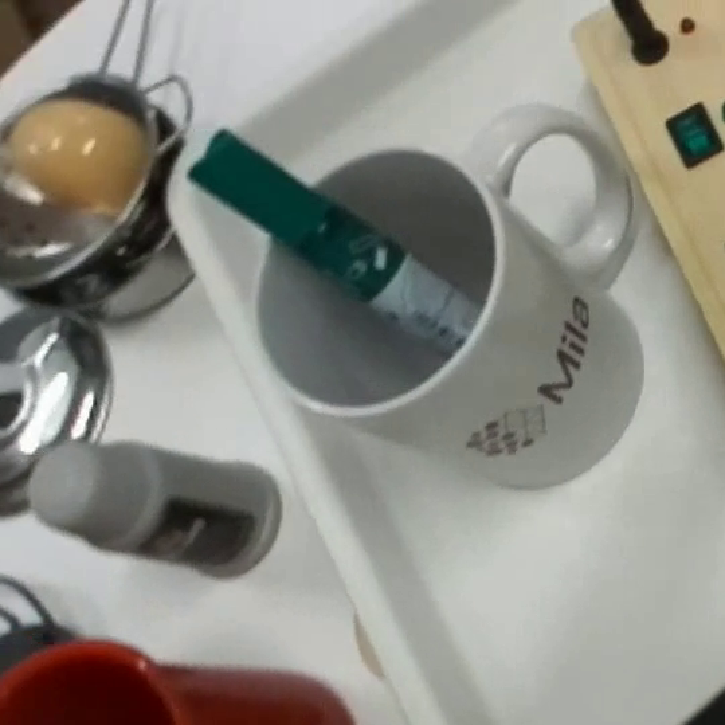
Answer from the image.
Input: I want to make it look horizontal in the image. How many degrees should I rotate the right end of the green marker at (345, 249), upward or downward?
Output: turn it 35 degrees up
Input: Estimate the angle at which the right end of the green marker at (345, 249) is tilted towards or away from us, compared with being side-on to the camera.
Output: 5 degrees away
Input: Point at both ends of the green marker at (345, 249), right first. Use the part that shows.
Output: (469, 335) and (202, 150)
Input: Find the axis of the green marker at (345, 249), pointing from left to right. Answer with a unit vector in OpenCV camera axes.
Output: [0.82, 0.56, 0.15]
